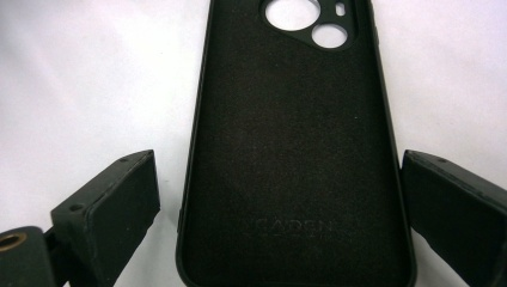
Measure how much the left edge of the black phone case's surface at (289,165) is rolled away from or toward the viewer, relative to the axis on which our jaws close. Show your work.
Normal (right, down, forward): x=-0.07, y=-0.37, z=-0.93
Line between the fingertips: x=1.00, y=0.01, z=0.01
Result: 4° away
